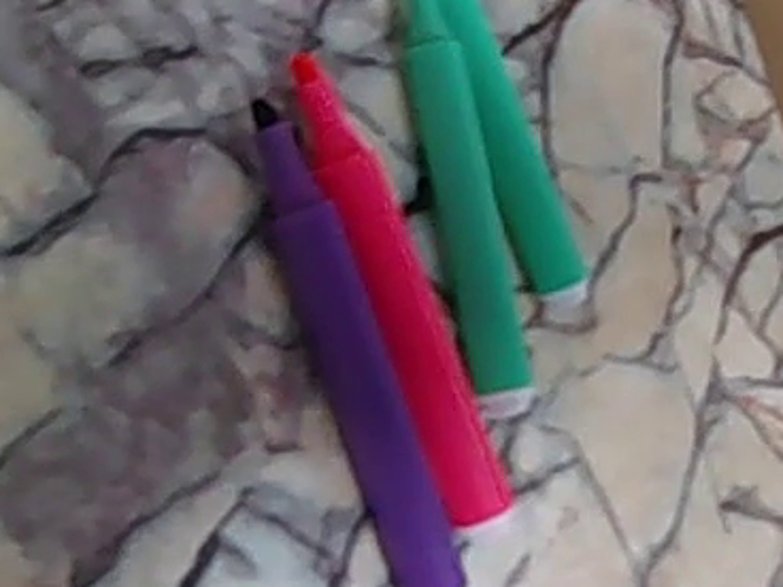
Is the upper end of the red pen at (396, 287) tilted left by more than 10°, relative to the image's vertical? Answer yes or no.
yes

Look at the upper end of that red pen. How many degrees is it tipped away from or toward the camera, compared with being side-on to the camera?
toward by 5°

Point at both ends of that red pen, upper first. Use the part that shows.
(302, 53) and (490, 522)

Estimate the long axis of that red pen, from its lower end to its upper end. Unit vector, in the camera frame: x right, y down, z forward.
(-0.37, -0.93, -0.08)

